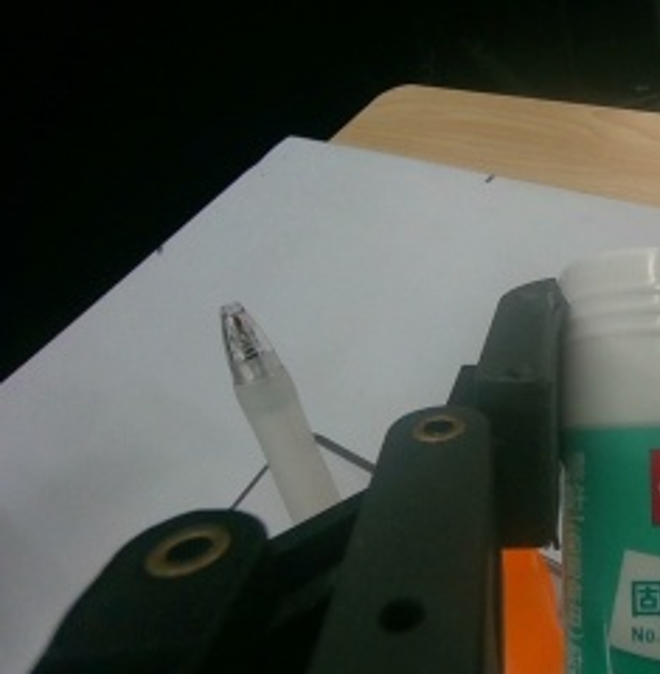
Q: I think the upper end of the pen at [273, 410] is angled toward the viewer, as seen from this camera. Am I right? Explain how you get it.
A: Ends: upper [227, 304]; lower [318, 513]
Axis, lower to upper (right, down, forward): [-0.33, -0.92, -0.21]
Result: yes
